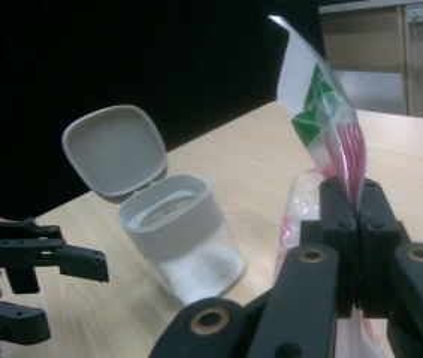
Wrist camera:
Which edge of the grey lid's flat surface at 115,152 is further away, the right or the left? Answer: The right edge.
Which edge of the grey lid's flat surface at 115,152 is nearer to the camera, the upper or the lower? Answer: The upper edge.
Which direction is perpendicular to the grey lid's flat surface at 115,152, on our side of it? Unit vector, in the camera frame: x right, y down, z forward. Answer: (0.52, 0.21, -0.83)
